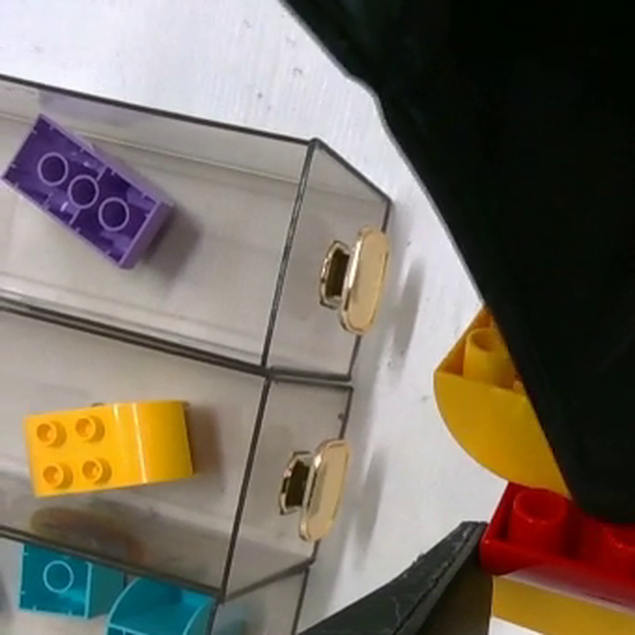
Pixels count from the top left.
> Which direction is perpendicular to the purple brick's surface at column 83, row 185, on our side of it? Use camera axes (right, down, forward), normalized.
[-0.36, -0.13, -0.92]
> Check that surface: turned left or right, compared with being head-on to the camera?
Left
